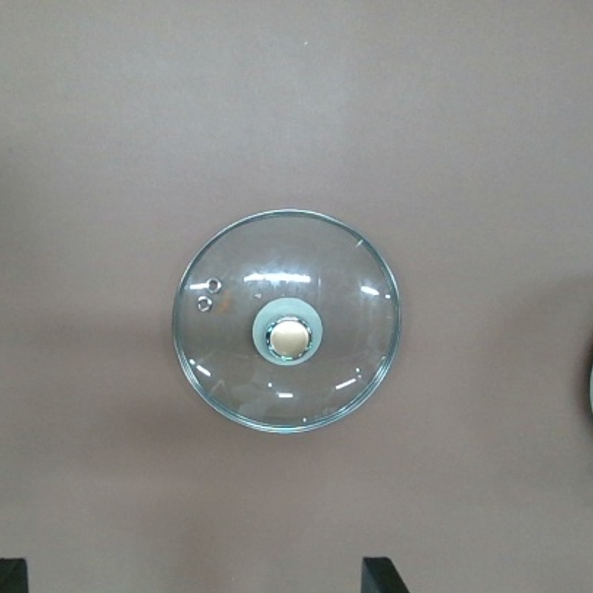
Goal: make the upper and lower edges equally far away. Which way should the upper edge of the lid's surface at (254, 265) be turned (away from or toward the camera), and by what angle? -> turn it away from the camera by 7°
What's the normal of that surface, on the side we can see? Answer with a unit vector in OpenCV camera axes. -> (0.11, 0.17, -0.98)
